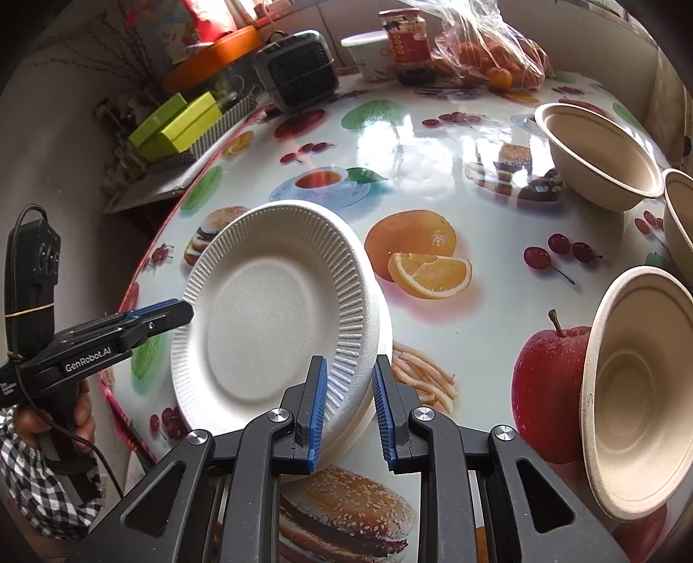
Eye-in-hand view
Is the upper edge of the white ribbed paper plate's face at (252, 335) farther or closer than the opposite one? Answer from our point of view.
farther
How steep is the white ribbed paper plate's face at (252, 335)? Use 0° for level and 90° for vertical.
7 deg
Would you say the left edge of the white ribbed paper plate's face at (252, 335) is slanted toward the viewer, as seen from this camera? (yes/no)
no
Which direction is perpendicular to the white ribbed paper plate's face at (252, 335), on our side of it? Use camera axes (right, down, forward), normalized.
(-0.39, -0.39, -0.84)
